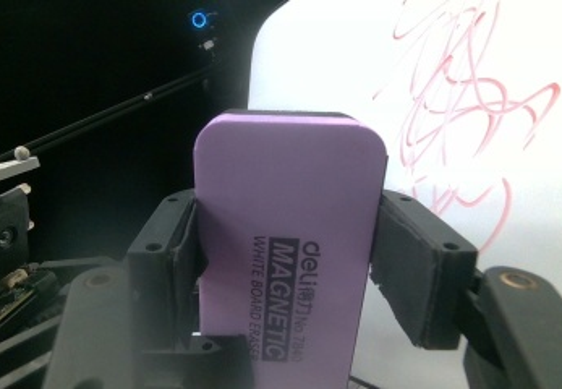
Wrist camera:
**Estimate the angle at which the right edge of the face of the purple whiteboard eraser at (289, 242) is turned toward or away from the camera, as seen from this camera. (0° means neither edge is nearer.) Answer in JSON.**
{"direction": "away", "degrees": 6}

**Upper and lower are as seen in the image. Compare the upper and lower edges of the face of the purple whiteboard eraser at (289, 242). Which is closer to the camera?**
The upper edge

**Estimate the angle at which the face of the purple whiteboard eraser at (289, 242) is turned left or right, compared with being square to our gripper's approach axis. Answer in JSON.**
{"direction": "left", "degrees": 1}

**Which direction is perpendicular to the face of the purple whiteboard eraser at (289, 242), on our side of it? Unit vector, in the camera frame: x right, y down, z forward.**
x=0.07, y=0.14, z=-0.99

